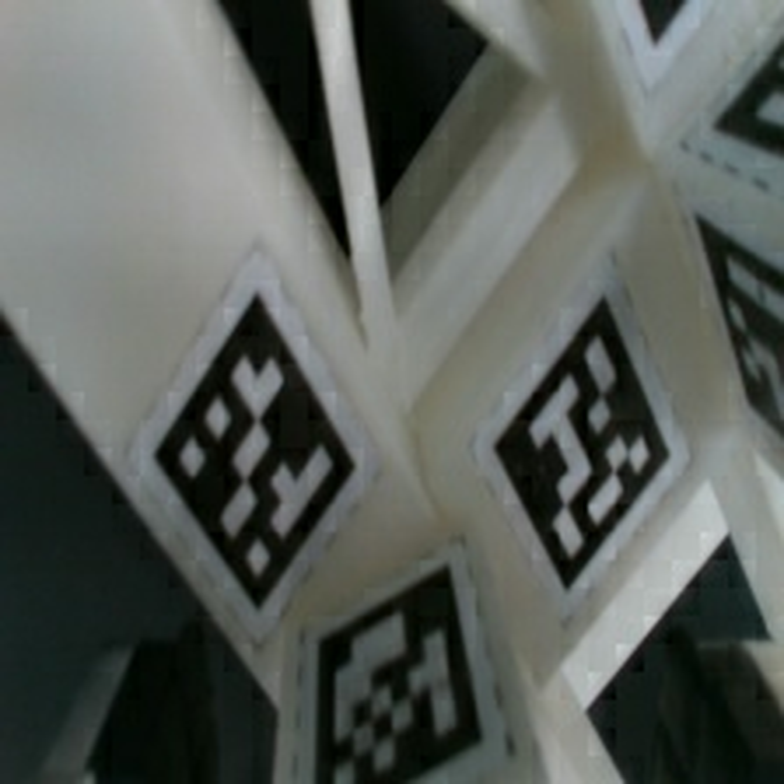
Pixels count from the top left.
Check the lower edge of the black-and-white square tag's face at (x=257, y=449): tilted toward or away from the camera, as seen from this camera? away
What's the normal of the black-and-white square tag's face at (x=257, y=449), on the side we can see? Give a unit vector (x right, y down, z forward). (0.09, 0.34, -0.94)
